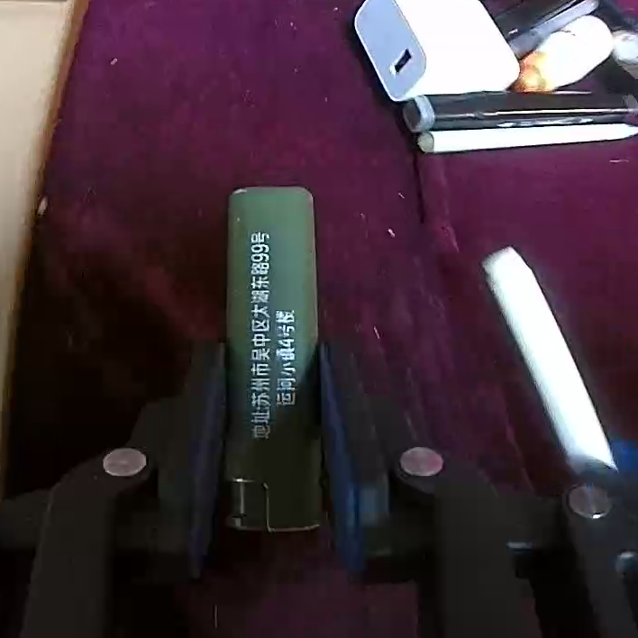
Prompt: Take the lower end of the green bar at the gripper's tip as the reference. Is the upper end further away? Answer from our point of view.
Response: yes

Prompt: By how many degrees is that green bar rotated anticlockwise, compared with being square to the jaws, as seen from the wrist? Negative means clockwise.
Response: 2

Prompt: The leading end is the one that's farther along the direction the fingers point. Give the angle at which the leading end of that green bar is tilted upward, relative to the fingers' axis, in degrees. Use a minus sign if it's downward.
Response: 48

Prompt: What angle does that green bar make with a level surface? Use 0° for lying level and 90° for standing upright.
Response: 0 deg

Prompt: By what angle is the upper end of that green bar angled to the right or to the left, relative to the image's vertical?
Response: left by 1 deg

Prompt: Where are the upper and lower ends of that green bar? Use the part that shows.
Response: column 266, row 186 and column 274, row 533

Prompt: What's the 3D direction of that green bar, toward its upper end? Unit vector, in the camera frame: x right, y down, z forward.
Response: x=-0.05, y=-0.97, z=0.25

